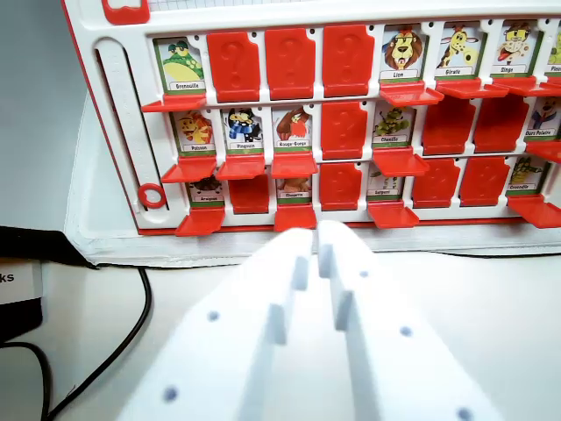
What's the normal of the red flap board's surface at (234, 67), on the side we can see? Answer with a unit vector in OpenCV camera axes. [-0.02, 0.47, -0.88]
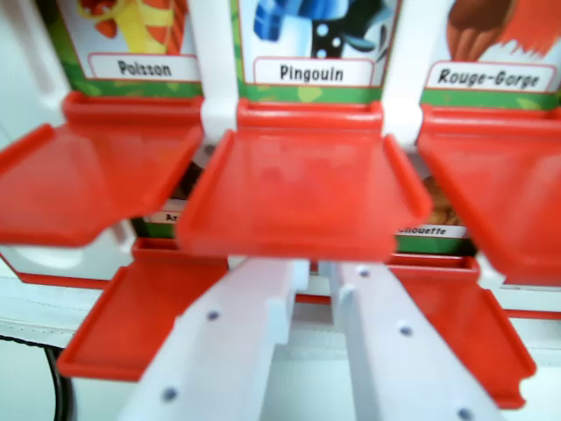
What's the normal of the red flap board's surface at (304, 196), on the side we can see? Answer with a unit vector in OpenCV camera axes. [0.00, -0.80, -0.60]
